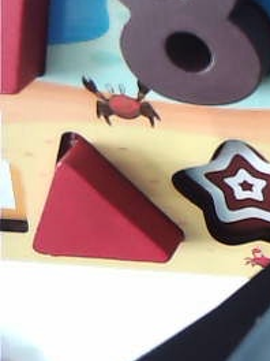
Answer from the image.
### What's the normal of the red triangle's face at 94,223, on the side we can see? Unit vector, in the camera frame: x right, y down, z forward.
[-0.42, 0.64, -0.64]

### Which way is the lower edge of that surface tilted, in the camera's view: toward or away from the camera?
Away from the camera.

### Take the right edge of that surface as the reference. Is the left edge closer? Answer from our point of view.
No.

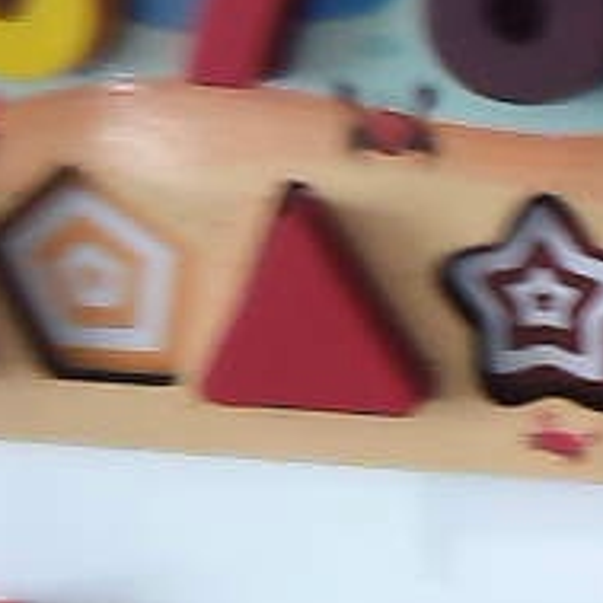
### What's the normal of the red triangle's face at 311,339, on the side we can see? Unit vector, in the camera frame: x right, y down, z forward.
[-0.40, 0.31, -0.87]

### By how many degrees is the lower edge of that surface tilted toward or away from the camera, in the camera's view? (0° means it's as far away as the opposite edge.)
Away from the camera by 21 degrees.

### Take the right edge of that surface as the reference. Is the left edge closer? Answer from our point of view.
No.

